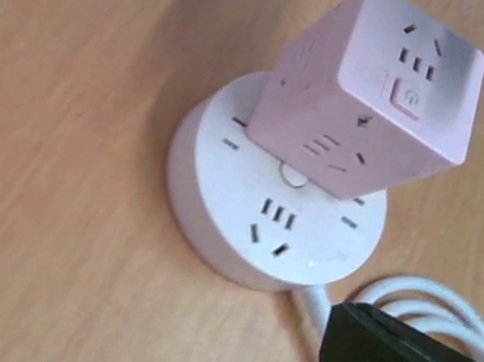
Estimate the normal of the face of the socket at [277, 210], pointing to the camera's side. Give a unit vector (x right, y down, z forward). x=0.52, y=-0.24, z=-0.82
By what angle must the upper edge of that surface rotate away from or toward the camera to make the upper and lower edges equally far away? turn it 14° toward the camera
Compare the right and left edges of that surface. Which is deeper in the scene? right
